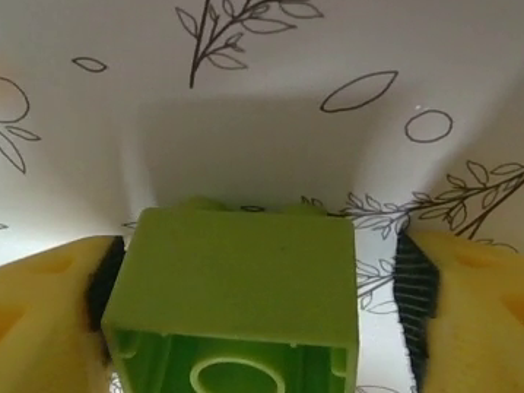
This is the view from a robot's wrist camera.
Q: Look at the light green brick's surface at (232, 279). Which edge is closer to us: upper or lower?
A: lower
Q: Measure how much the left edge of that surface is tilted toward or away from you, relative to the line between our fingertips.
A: away by 2 degrees
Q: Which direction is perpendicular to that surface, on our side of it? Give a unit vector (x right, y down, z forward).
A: (-0.04, -0.61, -0.79)
